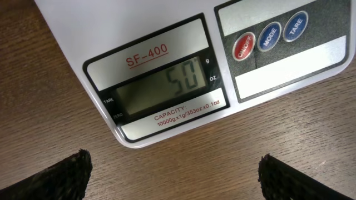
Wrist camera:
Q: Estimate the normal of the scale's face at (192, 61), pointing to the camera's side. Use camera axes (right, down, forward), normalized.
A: [0.08, 0.38, -0.92]
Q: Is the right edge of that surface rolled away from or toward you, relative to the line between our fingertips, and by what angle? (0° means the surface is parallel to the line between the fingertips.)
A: 5° away
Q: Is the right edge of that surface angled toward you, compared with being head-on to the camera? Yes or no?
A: no
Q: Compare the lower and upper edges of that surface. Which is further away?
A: lower
